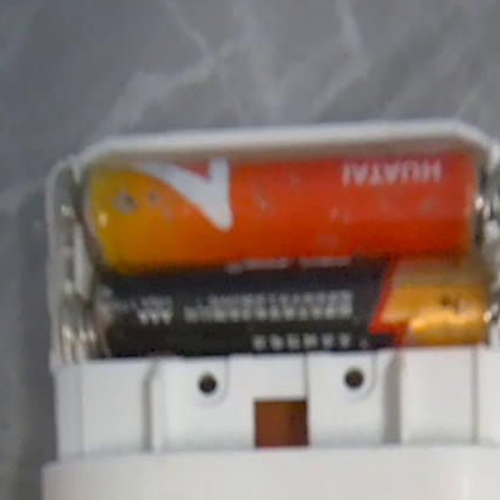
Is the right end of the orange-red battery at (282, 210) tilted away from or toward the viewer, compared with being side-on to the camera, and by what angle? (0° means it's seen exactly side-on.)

toward by 4°

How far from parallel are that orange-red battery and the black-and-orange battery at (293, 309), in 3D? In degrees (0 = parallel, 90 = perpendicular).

1°

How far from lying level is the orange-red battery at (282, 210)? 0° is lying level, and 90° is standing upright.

3°

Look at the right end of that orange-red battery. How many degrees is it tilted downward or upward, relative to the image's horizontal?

up by 2°

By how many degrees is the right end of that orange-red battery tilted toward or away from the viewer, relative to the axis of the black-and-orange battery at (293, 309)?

away by 1°

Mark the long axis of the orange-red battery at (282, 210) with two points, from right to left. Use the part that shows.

(477, 203) and (86, 217)

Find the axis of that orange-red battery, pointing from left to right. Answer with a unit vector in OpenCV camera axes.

x=0.99, y=-0.04, z=-0.11

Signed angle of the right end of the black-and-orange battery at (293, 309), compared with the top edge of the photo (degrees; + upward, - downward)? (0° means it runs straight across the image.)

3

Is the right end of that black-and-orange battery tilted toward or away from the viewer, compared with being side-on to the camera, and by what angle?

toward by 5°

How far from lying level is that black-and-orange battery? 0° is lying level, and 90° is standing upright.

1°

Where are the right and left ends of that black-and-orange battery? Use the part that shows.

(491, 299) and (95, 320)

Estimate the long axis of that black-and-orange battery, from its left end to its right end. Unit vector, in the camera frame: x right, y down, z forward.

x=0.99, y=-0.06, z=-0.12

